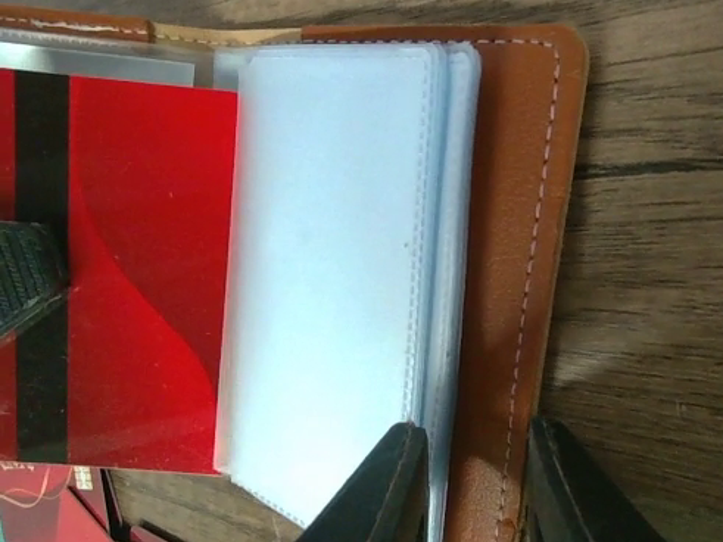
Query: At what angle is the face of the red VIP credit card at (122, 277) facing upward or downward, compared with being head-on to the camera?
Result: Down by 13°.
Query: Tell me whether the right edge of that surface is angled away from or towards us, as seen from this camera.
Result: Towards.
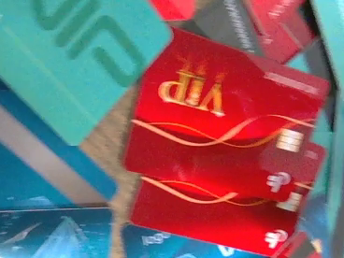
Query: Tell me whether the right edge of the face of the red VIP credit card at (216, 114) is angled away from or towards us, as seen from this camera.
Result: Away.
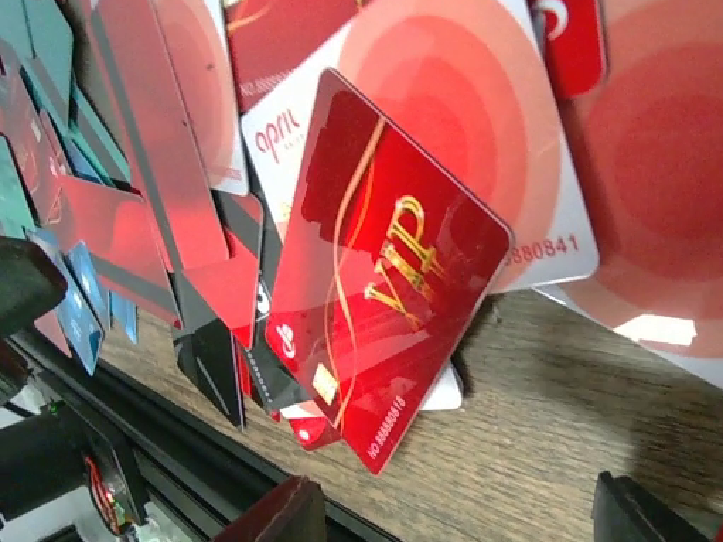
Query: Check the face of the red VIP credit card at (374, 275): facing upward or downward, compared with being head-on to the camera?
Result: Down.
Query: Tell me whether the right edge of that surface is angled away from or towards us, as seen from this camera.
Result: Towards.
